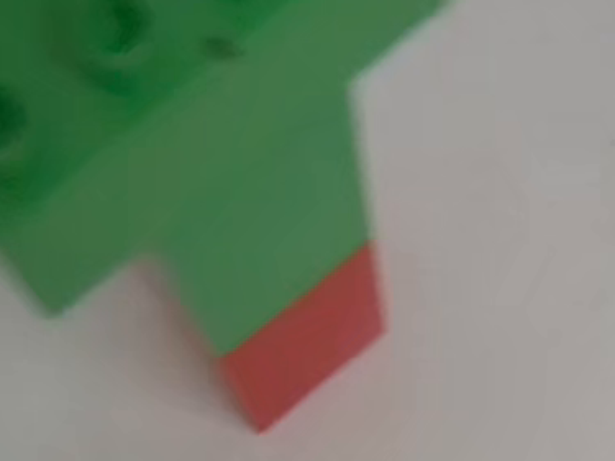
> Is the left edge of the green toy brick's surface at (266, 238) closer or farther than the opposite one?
closer
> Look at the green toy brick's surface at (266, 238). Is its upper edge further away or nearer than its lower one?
nearer
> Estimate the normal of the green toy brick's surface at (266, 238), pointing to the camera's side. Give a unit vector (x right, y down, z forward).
(0.59, 0.70, -0.41)
